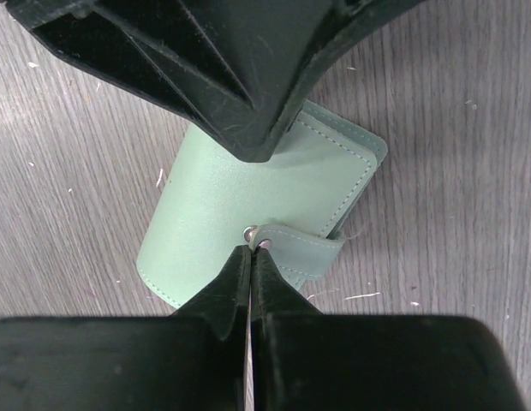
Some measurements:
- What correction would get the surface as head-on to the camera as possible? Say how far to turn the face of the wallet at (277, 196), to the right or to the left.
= Turn it 4 degrees right
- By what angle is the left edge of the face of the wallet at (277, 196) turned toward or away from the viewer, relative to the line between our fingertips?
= 7 degrees away
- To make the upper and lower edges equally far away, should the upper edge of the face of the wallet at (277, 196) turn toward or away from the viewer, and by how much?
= Turn it 16 degrees away from the viewer
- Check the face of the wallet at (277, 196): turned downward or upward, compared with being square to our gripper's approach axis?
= Up
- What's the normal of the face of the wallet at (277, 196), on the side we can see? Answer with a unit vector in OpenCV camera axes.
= x=-0.09, y=0.30, z=-0.95
